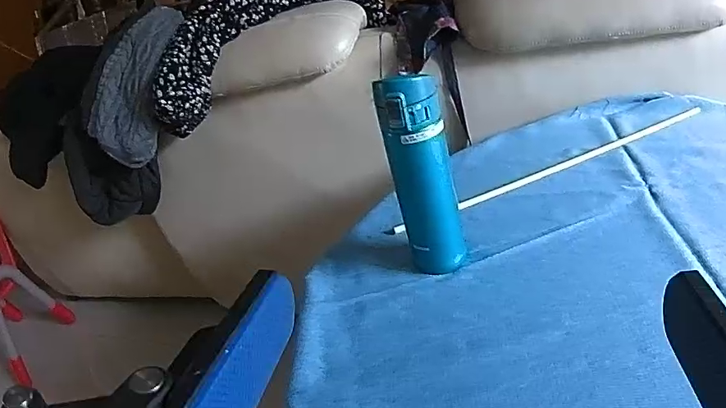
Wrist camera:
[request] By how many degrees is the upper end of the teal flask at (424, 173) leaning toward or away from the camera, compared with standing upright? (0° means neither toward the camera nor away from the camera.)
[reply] 2° toward
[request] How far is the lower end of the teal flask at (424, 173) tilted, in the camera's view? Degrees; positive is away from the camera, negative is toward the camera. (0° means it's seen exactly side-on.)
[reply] 30
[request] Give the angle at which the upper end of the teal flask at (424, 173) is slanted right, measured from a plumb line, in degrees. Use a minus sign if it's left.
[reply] -1
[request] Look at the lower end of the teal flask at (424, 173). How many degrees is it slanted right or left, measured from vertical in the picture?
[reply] 12° right
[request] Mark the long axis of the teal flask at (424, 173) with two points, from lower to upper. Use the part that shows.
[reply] (446, 273) and (403, 72)
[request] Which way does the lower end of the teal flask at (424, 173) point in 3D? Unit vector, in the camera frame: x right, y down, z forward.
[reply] [0.24, 0.83, 0.50]
